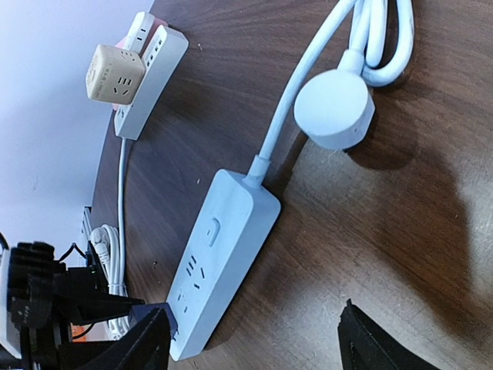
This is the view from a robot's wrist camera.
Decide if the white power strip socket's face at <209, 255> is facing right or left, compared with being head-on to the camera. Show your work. Normal (right, down, forward): x=-0.71, y=-0.11, z=-0.69
Result: Left.
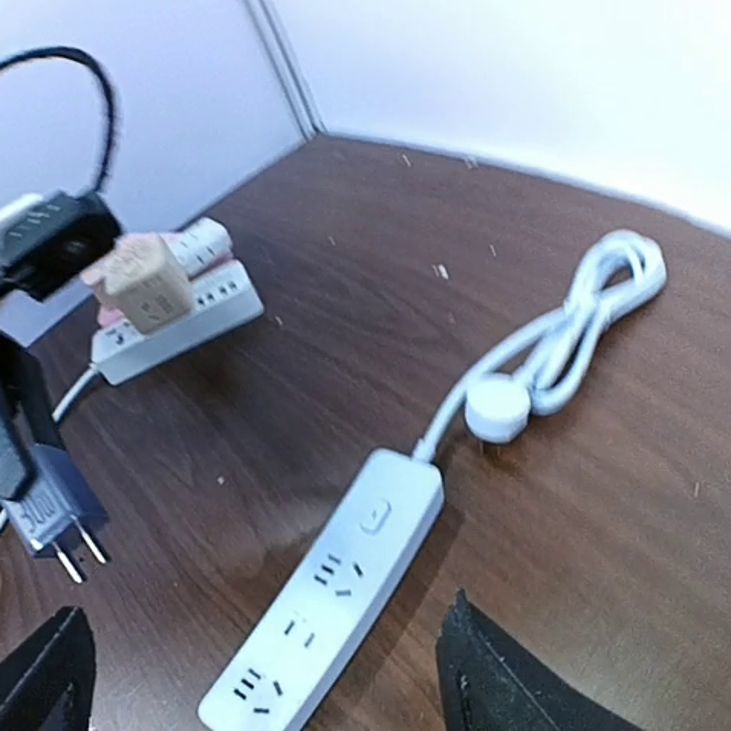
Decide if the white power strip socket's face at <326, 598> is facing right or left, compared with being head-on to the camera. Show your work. Normal (right, down, forward): x=-0.24, y=-0.65, z=-0.72
Result: Left.
